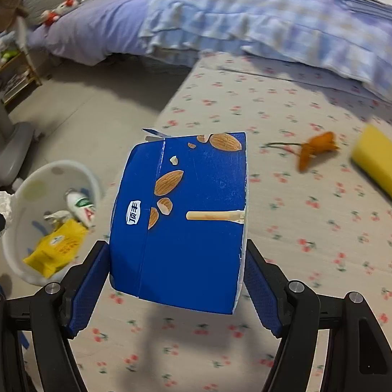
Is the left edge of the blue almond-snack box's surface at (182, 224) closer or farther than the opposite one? farther
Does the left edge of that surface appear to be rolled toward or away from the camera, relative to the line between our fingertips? away
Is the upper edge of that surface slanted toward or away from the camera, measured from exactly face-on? away
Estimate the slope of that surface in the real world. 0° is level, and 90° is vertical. 11°
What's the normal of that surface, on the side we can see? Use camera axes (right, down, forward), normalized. (-0.26, -0.33, -0.91)
